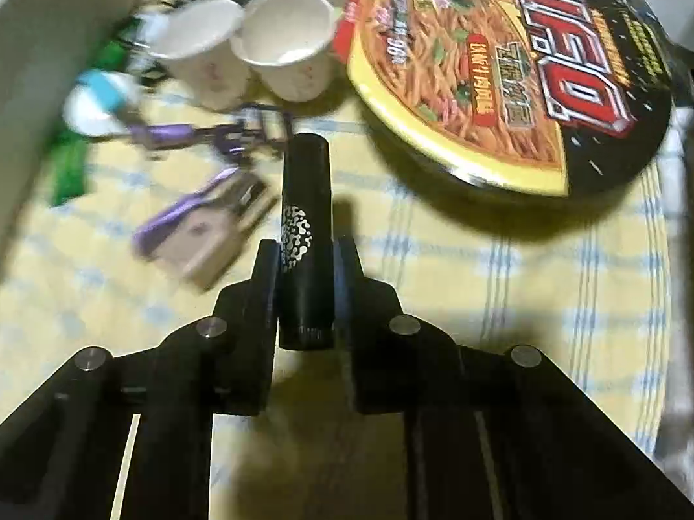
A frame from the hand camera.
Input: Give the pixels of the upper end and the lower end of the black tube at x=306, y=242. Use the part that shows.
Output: x=306, y=133 and x=306, y=350
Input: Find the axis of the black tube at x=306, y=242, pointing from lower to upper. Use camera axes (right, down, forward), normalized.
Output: x=-0.06, y=-0.90, z=0.43
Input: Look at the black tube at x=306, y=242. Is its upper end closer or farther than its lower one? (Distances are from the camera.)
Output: Farther.
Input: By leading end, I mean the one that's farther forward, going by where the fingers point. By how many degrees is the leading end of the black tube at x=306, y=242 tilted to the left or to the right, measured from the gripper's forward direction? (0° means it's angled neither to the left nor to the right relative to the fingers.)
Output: 0 degrees.
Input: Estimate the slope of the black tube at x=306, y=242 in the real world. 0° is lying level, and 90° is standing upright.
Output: 8 degrees.
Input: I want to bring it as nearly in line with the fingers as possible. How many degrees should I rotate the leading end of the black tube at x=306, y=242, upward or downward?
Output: Turn it down by 33 degrees.
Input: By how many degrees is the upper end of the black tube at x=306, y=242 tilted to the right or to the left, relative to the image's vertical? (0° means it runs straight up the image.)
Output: 0 degrees.
